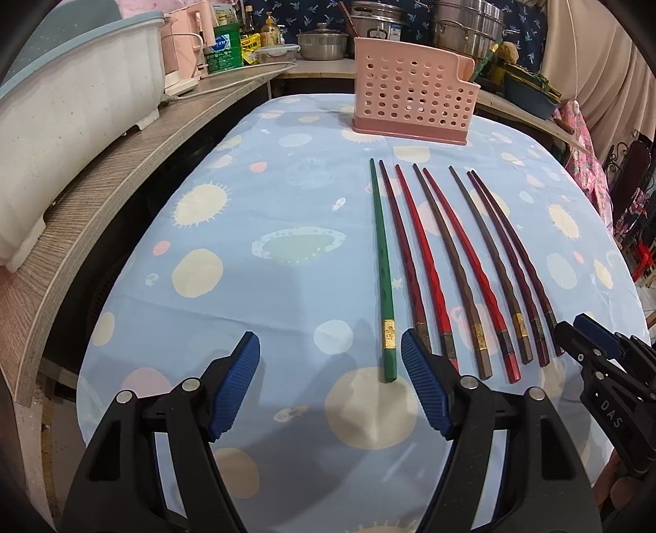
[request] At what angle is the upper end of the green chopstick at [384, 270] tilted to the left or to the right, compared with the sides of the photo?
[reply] 5 degrees left
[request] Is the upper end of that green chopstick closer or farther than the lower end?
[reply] farther
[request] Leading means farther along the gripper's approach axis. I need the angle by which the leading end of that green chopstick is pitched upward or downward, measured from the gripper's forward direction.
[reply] 38 degrees up
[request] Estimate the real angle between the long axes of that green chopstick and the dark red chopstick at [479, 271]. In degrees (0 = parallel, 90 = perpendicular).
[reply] 7 degrees
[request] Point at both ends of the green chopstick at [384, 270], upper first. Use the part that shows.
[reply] [371, 158] and [389, 382]
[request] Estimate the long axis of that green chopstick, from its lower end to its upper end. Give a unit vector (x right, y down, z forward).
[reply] (0.06, -0.81, 0.59)
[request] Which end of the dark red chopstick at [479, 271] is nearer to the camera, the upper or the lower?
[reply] lower
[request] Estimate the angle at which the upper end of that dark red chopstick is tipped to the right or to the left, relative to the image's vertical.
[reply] 23 degrees left
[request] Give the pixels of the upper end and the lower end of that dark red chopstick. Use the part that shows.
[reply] [423, 168] and [515, 382]
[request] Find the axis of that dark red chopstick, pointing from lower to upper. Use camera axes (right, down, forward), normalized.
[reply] (-0.06, -0.80, 0.59)
